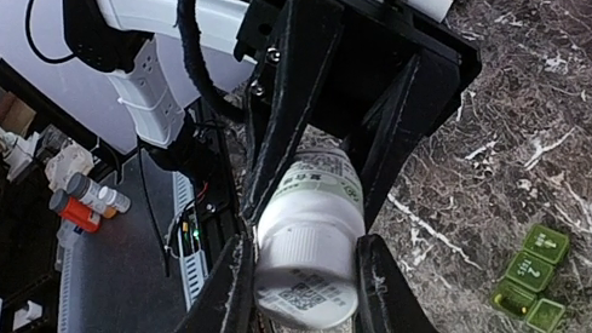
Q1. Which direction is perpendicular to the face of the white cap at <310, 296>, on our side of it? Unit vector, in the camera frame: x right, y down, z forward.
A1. [-0.08, 0.42, -0.90]

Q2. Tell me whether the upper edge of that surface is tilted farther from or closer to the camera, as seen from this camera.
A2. Closer

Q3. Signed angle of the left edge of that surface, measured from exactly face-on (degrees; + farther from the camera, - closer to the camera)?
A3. 4

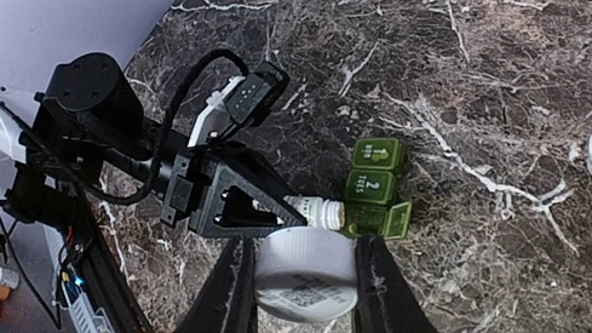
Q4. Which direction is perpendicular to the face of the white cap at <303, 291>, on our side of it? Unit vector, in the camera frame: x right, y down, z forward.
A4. [-0.05, 0.62, -0.78]

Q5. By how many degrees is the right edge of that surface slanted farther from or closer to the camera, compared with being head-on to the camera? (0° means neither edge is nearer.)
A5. 3° closer

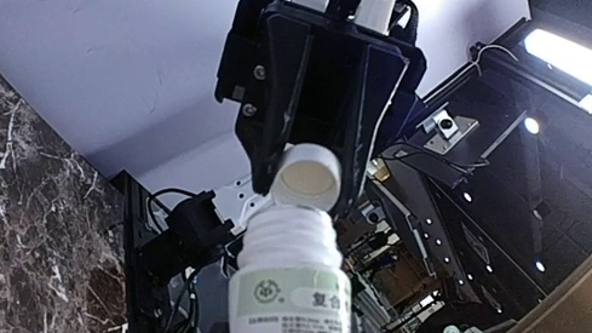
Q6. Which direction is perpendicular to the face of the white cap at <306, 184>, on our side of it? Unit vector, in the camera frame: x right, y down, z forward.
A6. [0.05, 0.10, -0.99]

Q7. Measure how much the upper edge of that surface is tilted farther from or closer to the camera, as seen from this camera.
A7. 8° closer

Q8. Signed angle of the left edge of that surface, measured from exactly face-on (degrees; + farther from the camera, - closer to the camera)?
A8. -4

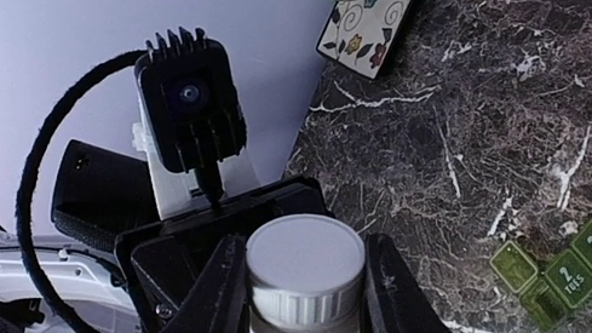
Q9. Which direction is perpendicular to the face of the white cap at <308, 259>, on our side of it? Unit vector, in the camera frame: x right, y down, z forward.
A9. [-0.02, -0.85, -0.53]

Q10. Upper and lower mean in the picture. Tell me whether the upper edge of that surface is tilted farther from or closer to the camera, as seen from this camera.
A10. Farther

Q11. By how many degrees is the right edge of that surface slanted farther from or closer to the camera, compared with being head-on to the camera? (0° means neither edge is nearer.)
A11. 0°

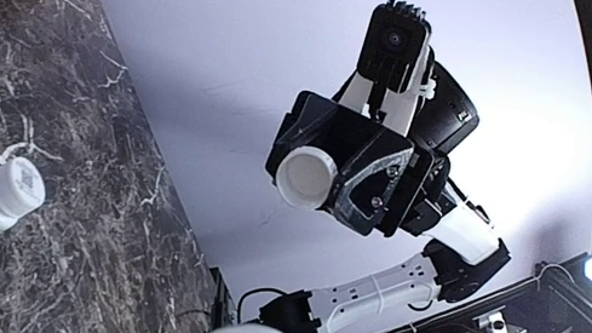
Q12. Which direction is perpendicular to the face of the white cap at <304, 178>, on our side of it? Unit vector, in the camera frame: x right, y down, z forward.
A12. [-0.31, 0.22, -0.93]

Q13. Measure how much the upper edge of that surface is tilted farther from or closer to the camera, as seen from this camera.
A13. 15° closer

